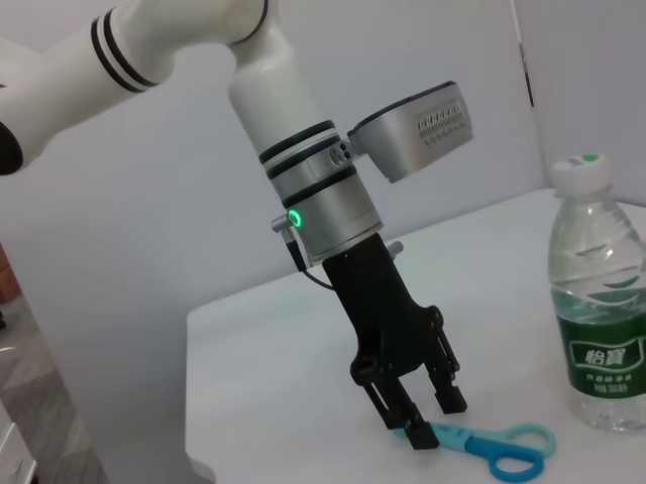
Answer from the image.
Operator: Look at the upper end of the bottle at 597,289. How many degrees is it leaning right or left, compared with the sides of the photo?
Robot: 4 degrees left
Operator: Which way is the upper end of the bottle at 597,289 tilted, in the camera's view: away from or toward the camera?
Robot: toward
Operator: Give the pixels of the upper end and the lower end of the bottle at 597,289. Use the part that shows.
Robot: 587,155 and 607,429
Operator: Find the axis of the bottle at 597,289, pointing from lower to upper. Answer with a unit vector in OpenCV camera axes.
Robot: (-0.14, -0.98, -0.16)
